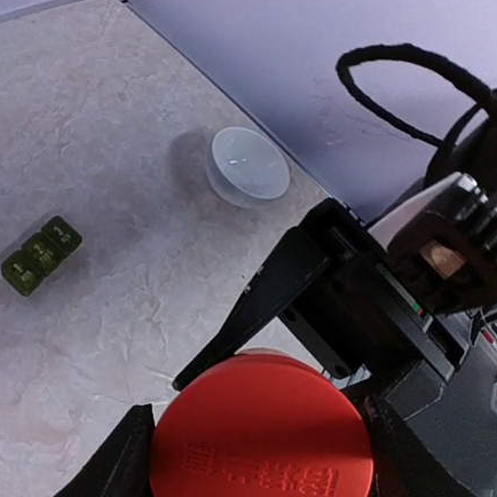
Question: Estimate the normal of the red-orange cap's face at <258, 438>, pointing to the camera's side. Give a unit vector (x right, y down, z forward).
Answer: [-0.04, -0.29, -0.95]

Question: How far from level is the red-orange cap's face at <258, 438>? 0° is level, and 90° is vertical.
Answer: 35°

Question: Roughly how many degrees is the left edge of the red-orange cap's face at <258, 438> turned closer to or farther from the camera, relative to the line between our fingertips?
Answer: farther from the camera by 1°

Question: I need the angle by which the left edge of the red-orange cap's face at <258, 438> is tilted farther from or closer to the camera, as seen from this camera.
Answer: farther from the camera by 1°

